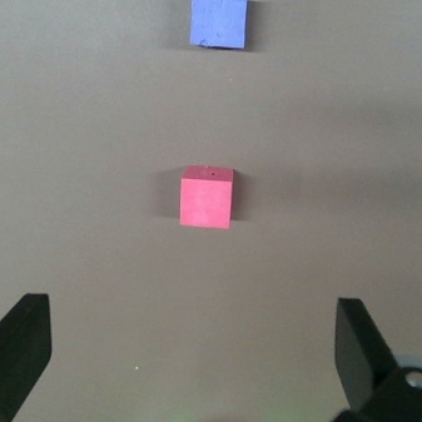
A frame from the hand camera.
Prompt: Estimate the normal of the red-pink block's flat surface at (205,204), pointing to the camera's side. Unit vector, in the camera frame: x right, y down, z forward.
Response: (-0.10, 0.33, -0.94)

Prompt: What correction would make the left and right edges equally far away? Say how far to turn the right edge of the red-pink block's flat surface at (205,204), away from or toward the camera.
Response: turn it away from the camera by 6°

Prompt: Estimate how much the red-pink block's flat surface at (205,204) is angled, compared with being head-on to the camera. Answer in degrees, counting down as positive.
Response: 19

